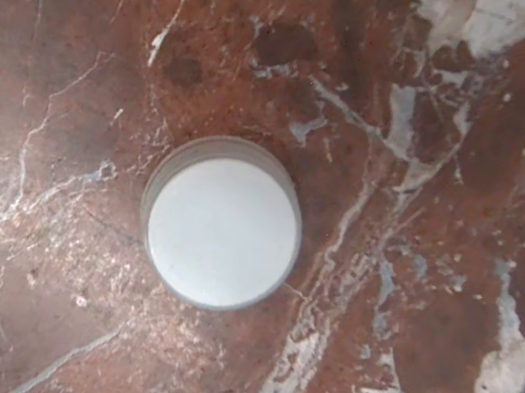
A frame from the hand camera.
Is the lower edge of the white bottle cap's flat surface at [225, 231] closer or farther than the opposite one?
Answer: farther
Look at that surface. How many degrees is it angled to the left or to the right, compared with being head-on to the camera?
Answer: 3° right
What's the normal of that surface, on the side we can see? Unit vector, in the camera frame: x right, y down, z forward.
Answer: [0.11, 0.29, -0.95]
